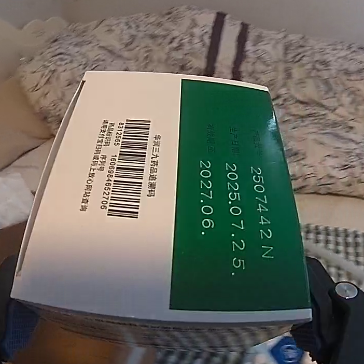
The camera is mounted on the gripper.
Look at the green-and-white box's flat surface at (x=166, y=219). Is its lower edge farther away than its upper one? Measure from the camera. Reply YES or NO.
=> NO
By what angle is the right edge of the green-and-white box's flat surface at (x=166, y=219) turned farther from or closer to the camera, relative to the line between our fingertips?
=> 1 degree farther from the camera
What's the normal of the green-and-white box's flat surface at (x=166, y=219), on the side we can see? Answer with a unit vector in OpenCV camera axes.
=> (0.07, -0.57, -0.82)
